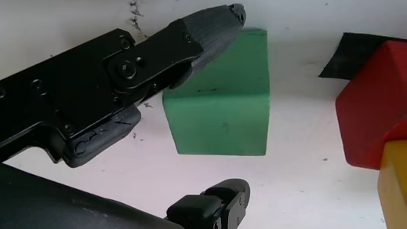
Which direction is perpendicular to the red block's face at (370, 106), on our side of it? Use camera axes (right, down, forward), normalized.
x=-0.98, y=-0.17, z=-0.08
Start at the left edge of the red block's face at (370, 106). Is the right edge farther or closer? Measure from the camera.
closer
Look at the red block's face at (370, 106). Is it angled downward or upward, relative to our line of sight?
up
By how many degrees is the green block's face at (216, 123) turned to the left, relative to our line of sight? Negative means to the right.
0
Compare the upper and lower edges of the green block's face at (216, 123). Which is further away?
lower
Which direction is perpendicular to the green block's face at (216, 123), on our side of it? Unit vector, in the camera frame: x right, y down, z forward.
x=-0.02, y=0.74, z=-0.68
